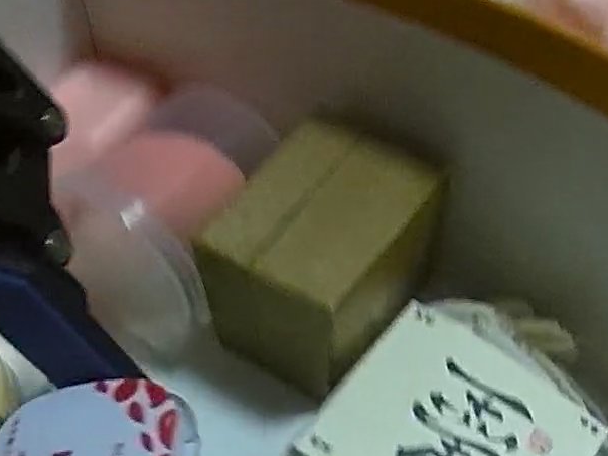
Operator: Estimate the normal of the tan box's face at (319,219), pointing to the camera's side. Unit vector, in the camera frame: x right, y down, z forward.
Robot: x=-0.02, y=-0.57, z=-0.82
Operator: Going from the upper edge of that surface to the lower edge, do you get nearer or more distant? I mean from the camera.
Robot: nearer
